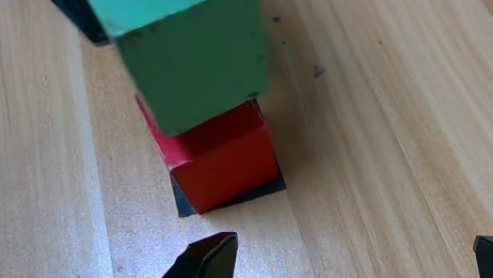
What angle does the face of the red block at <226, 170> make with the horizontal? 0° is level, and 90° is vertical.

89 deg

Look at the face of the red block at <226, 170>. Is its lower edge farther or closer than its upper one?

Farther

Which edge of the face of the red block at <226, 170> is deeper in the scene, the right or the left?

Right

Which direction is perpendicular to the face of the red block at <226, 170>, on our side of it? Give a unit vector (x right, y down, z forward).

(0.39, 0.72, -0.58)

